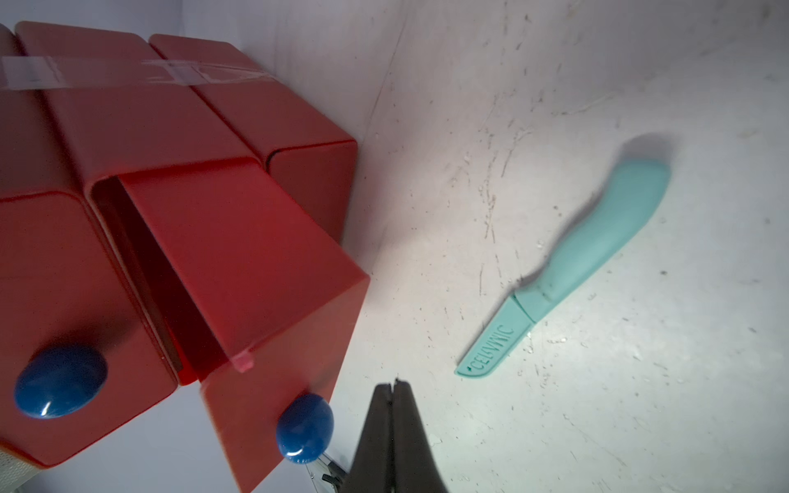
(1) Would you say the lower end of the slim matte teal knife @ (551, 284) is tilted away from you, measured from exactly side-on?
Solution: yep
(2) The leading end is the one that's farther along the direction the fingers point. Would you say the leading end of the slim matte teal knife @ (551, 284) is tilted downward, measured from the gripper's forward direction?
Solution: yep
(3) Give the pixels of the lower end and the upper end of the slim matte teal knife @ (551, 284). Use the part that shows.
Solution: (459, 378) and (667, 165)
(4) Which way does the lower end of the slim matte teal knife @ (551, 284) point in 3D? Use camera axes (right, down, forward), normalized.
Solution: (-0.28, 0.70, 0.65)
